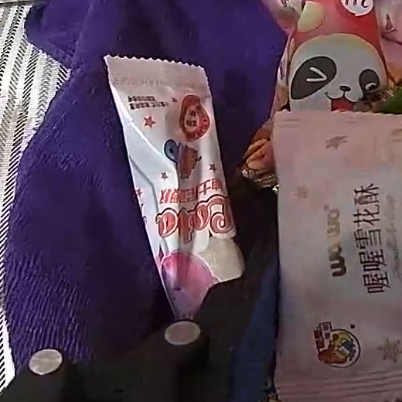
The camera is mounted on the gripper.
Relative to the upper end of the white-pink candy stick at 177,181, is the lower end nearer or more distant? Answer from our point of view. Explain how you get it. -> Ends: lower 206,312; upper 159,49
Axis, upper to lower (right, down, forward): [0.19, 0.96, -0.19]
Result: nearer
